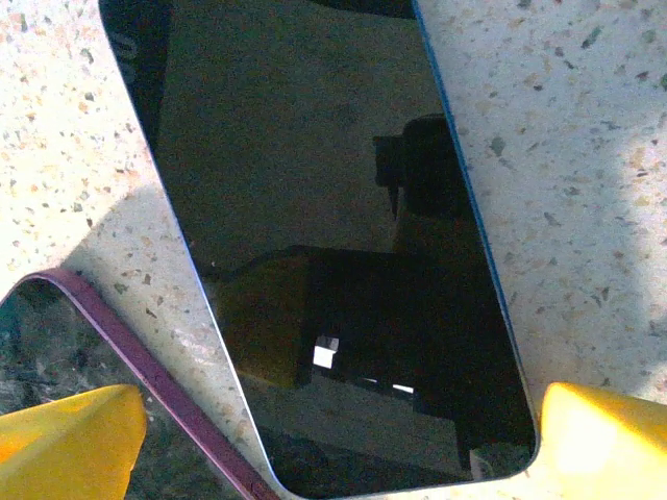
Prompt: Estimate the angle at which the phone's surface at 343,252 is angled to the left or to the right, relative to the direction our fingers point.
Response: to the left by 11 deg

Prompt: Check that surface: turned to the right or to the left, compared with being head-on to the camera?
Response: to the left

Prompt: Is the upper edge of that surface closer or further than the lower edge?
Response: closer

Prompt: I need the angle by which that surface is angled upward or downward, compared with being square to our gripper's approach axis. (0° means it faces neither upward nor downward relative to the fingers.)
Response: upward by 15 deg

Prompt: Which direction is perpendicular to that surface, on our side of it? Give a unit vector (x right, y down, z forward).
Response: x=-0.20, y=0.18, z=-0.96

